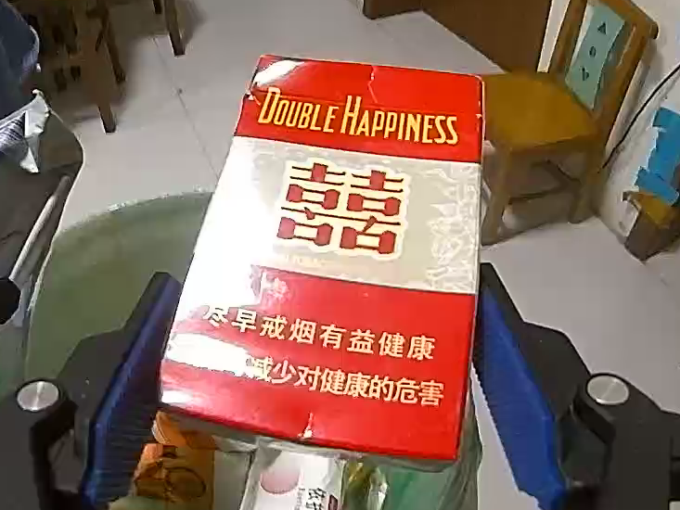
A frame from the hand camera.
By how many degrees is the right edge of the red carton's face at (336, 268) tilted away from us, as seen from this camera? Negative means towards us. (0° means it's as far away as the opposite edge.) -2
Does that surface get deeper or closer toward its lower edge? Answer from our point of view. Closer.
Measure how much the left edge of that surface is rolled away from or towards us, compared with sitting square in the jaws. Away by 4°.
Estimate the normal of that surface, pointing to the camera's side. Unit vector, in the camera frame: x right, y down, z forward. (-0.03, -0.42, -0.91)
